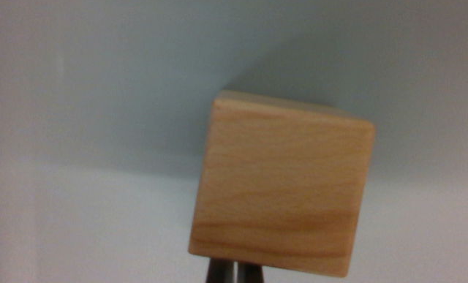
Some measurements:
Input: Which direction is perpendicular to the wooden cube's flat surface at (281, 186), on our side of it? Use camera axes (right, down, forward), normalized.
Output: (0.01, 0.15, -0.99)
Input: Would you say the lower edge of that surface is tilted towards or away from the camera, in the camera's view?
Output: away
